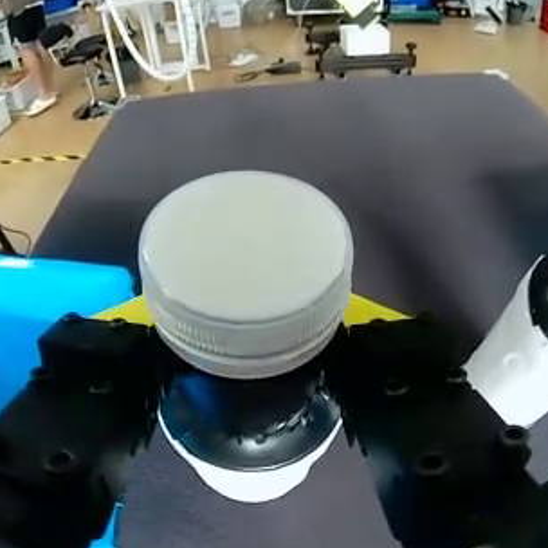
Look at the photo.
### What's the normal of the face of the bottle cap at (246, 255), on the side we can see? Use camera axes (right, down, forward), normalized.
[0.03, -0.51, -0.86]

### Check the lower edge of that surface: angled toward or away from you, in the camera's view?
Toward me

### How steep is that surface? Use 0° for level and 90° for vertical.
9°

